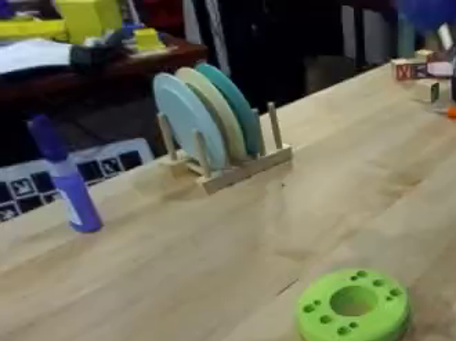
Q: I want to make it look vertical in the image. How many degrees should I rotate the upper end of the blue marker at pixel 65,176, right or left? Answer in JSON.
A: {"turn": "right", "degrees": 26}
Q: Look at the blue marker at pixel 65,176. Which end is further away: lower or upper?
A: Lower
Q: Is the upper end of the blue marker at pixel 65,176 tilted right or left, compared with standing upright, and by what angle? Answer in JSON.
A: {"direction": "left", "degrees": 1}
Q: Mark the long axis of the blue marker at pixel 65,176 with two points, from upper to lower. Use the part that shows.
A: 36,115 and 92,231
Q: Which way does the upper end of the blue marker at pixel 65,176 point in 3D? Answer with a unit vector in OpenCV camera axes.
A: [-0.22, -0.91, -0.36]
